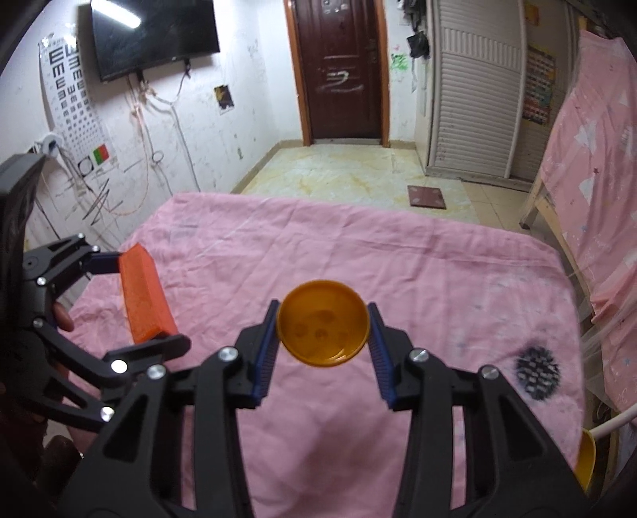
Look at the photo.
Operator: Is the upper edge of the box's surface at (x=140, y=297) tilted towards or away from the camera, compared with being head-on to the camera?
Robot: away
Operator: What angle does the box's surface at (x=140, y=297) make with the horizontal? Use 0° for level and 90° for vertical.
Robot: 5°
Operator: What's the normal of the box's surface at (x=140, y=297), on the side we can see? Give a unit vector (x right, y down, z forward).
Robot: [-0.07, -0.63, -0.78]
